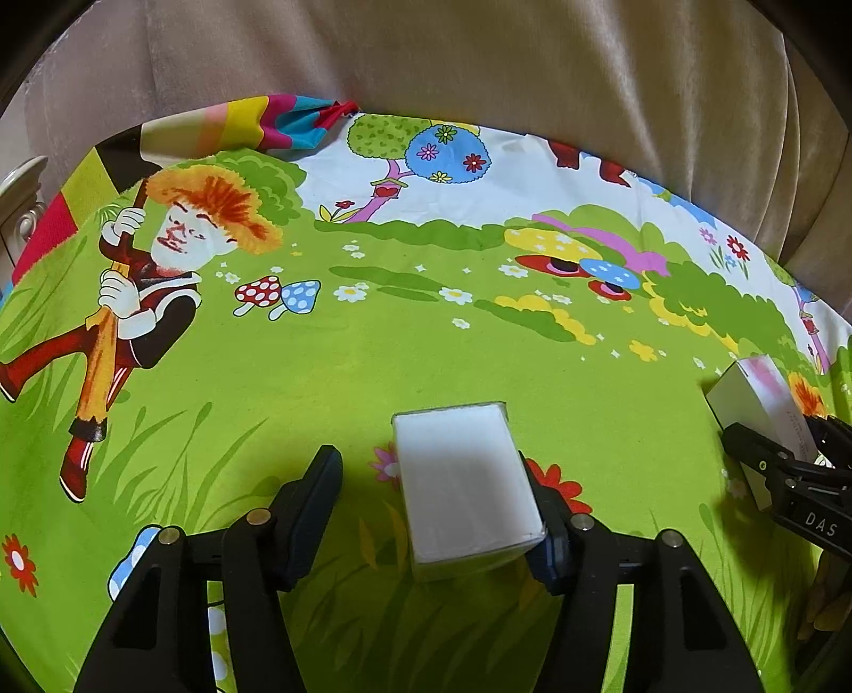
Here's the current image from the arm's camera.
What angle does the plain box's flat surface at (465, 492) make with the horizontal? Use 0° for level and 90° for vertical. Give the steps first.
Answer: Normal (right, down, forward): [-0.01, -0.69, -0.73]
Up: [0.04, -0.69, -0.72]
Result: 3°.
